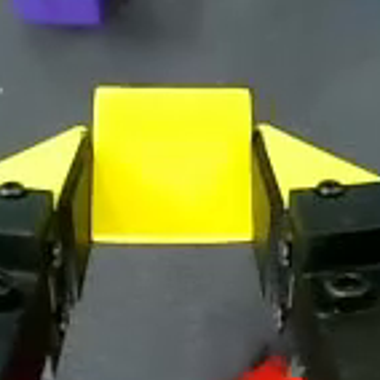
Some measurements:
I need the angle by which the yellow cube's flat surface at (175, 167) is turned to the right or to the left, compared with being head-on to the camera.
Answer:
Right by 2°
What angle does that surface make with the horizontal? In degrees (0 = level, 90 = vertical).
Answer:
3°
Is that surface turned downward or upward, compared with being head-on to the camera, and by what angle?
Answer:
Up by 8°
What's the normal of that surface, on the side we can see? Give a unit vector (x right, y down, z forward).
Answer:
x=0.07, y=-0.10, z=-0.99
